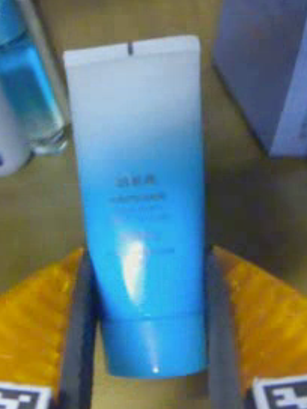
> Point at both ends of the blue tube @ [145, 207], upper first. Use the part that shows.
[140, 37] and [151, 377]
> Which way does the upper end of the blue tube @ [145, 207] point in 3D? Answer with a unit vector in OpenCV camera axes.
x=-0.02, y=-0.96, z=-0.27
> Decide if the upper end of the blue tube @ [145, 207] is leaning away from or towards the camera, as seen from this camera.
Towards.
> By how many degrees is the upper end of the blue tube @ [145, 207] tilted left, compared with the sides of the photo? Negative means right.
2
